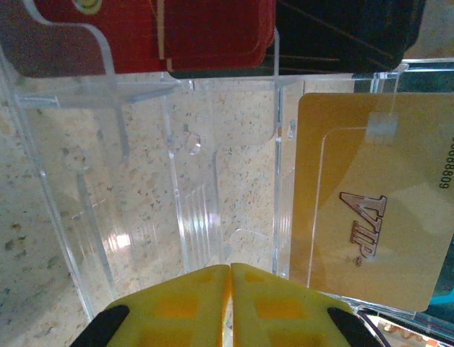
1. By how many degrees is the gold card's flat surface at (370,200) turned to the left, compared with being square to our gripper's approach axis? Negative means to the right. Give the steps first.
Normal (right, down, forward): [-0.29, 0.42, -0.86]
Fingers: [0.00, -0.46, 0.89]
Result: 17
